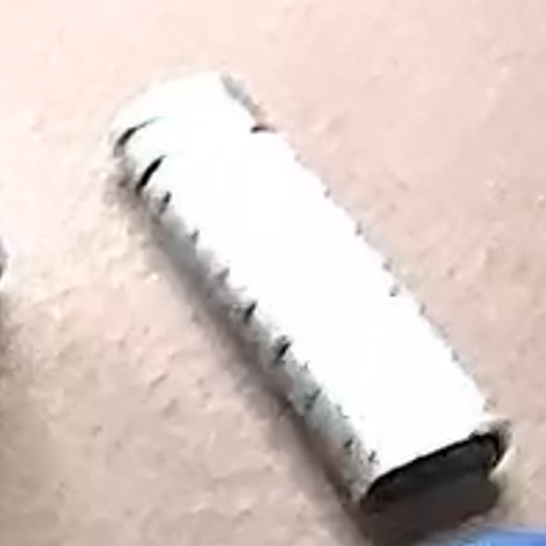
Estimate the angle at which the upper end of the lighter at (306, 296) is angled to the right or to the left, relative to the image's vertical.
38 degrees left
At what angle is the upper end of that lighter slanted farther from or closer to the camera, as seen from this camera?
38 degrees farther
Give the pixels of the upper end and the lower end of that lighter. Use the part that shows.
(141, 94) and (459, 507)
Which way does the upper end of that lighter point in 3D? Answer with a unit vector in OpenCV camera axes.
x=-0.48, y=-0.62, z=0.63
